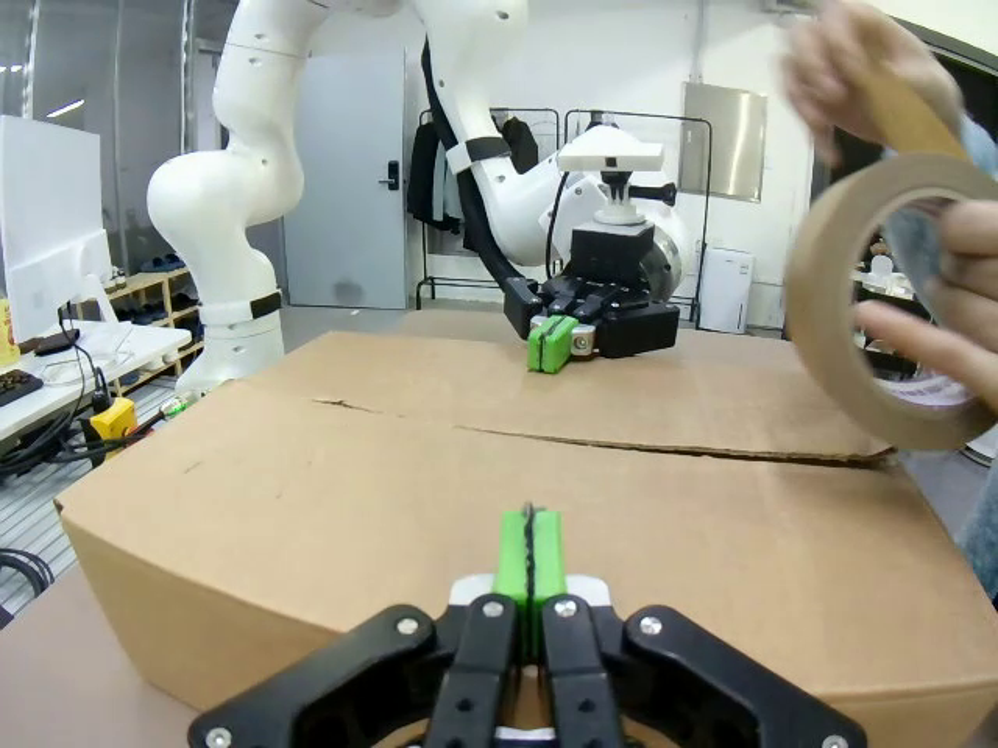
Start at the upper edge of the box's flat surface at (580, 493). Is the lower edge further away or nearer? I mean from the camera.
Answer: nearer
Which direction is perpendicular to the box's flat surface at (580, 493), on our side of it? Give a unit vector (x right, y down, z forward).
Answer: (0.02, -0.93, -0.37)
